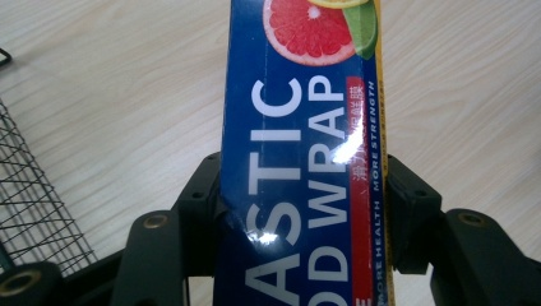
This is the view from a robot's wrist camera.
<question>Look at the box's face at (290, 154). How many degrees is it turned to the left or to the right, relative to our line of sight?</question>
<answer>0 degrees</answer>
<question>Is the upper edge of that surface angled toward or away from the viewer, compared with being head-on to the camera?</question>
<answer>away</answer>
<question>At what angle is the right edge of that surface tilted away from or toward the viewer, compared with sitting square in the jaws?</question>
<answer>4 degrees toward</answer>
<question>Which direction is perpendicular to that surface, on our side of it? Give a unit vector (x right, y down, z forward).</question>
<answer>[-0.07, -0.20, -0.98]</answer>
